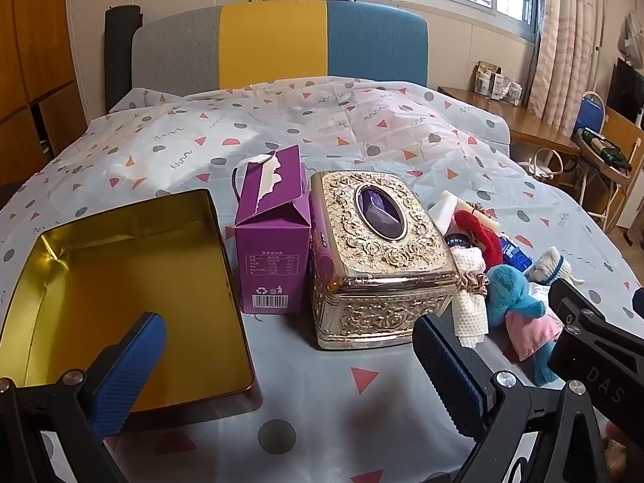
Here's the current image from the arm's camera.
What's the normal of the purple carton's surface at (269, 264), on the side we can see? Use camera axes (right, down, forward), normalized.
[0.14, 0.66, -0.74]

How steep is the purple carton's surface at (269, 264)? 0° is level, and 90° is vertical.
89 deg.

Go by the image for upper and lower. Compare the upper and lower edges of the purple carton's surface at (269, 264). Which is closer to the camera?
Upper.

